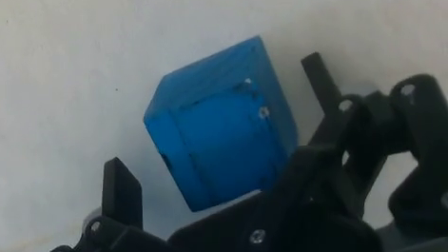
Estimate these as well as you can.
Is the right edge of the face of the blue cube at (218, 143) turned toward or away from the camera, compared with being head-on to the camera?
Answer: toward the camera
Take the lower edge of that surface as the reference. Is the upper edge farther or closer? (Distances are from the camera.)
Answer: closer
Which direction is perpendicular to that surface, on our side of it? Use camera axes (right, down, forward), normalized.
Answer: (-0.15, 0.44, -0.89)
